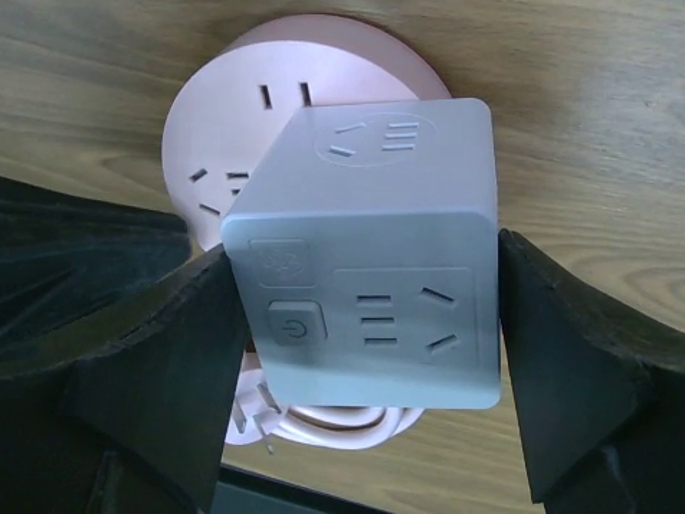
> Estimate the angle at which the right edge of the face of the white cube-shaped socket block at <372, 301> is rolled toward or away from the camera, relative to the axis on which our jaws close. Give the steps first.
Normal (right, down, forward): x=-0.19, y=0.59, z=-0.79
Line between the fingertips: x=0.99, y=0.00, z=-0.10
Result: Toward the camera by 7 degrees.
